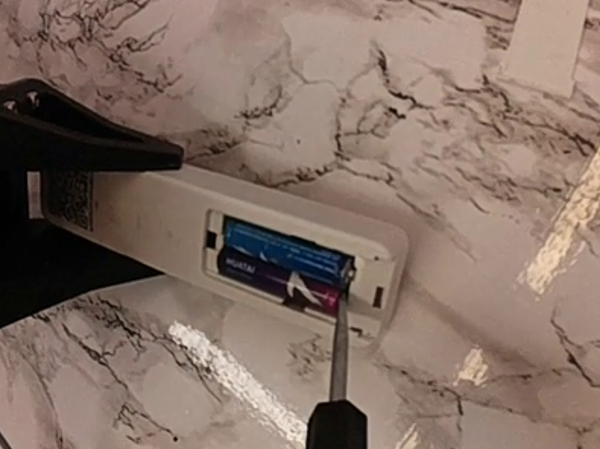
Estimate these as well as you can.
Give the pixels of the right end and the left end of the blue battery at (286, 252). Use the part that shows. (351, 274) and (220, 230)
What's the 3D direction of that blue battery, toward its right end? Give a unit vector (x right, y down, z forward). [0.89, 0.28, -0.35]
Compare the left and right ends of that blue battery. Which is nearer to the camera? The right end
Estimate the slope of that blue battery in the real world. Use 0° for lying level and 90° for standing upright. 4°
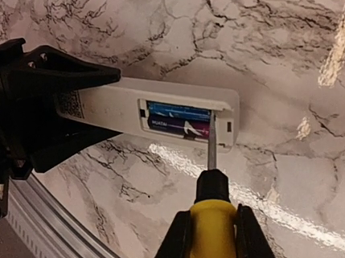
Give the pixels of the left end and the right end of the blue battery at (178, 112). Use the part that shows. (146, 107) and (210, 116)
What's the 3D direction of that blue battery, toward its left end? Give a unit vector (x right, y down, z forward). [-0.92, -0.15, 0.37]
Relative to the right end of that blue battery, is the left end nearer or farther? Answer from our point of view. Farther
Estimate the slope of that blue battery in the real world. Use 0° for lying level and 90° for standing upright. 8°
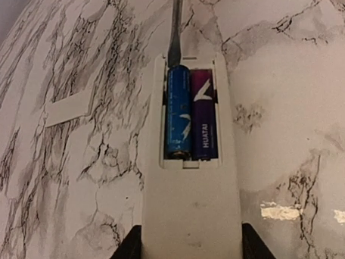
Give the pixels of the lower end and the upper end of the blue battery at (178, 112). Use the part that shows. (179, 159) and (178, 65)
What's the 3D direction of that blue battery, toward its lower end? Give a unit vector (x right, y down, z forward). [0.00, 0.90, -0.44]
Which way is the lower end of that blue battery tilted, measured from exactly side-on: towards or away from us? Towards us
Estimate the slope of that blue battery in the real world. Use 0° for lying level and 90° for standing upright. 1°
